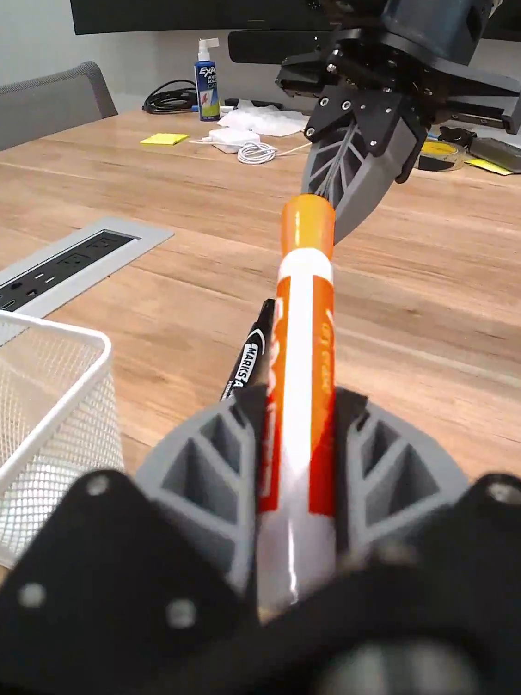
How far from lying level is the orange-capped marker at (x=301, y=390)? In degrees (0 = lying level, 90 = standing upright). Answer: 16°
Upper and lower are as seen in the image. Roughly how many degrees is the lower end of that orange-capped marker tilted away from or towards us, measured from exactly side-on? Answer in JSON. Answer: {"direction": "towards", "degrees": 34}
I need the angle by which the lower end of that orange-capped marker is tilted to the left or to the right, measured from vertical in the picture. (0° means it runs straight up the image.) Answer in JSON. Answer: {"direction": "left", "degrees": 3}
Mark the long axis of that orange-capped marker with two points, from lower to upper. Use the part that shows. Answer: (x=292, y=611) and (x=310, y=194)
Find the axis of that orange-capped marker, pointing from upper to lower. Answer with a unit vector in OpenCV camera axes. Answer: x=-0.10, y=0.84, z=-0.54
